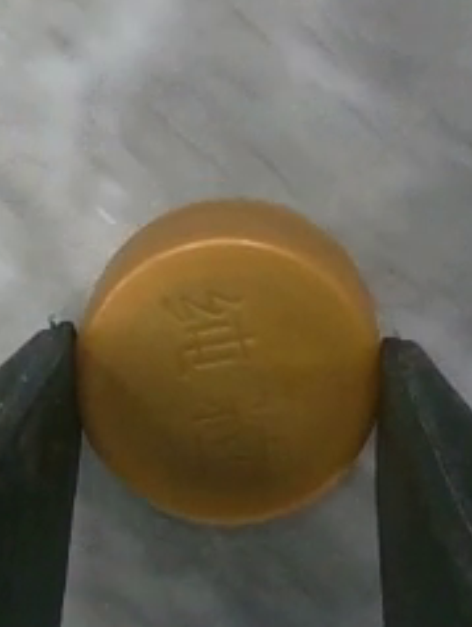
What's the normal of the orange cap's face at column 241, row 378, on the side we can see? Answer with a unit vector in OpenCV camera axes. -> x=-0.04, y=0.27, z=-0.96
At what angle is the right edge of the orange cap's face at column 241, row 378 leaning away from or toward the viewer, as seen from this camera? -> toward the viewer by 2°
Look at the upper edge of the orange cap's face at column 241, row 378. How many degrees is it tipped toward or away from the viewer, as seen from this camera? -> toward the viewer by 19°
